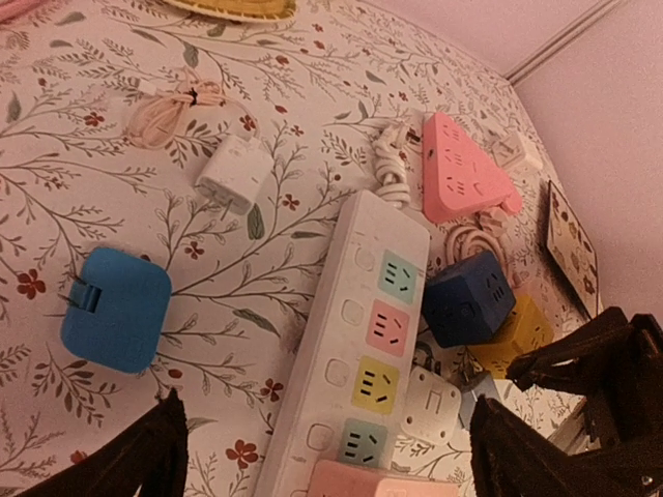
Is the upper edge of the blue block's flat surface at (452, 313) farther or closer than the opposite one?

closer

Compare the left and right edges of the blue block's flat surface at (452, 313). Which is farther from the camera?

left

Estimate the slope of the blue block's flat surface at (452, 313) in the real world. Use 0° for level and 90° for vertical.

90°

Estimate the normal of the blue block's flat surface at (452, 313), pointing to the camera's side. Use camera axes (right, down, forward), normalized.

x=-0.72, y=0.32, z=-0.61

